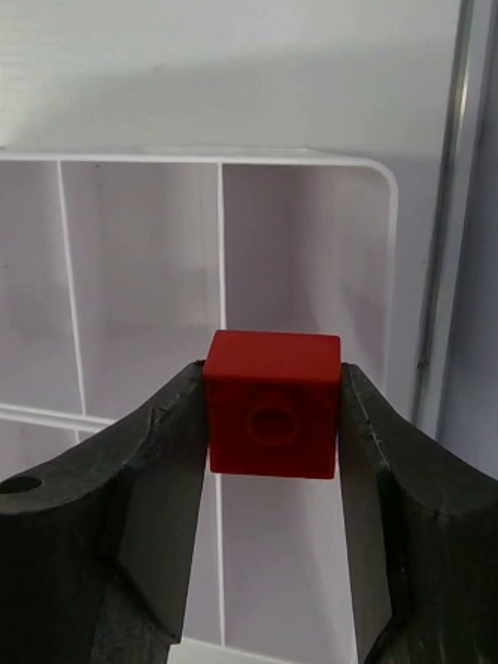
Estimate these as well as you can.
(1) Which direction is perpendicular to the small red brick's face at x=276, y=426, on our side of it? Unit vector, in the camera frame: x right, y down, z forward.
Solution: (-0.14, 0.50, -0.85)
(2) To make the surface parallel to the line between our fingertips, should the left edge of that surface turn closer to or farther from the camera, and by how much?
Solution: Turn it closer to the camera by 4 deg.
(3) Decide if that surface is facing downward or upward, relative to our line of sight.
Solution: Down.
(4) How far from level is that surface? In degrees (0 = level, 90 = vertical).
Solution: 18 deg.
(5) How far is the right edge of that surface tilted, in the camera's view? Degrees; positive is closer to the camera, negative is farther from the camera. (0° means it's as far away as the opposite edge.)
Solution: 7
